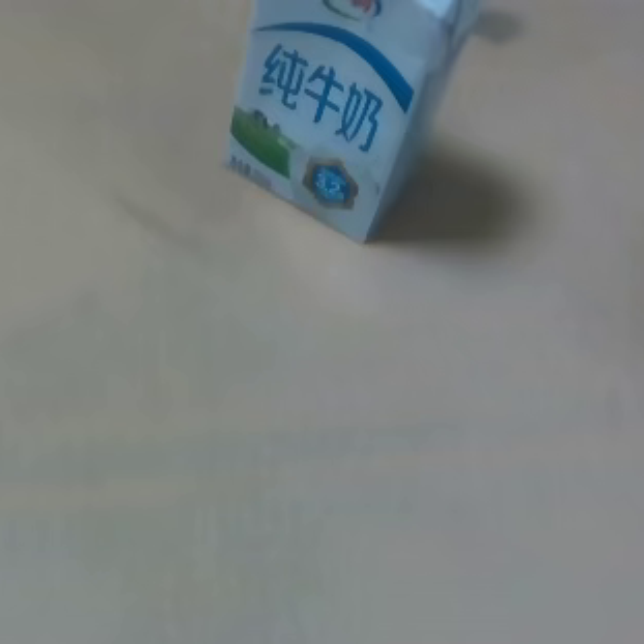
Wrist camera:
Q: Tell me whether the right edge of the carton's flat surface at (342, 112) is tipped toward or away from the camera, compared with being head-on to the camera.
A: Toward the camera
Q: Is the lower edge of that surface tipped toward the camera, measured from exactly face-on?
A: No
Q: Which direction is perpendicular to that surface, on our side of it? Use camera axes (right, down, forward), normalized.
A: [-0.50, 0.63, -0.59]
